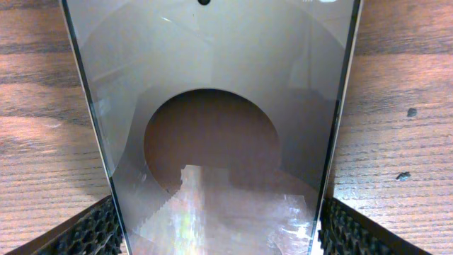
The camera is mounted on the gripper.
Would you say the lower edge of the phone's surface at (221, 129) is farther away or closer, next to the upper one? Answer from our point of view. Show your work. Normal (right, down, forward): (-0.02, 0.38, -0.92)
Result: farther away
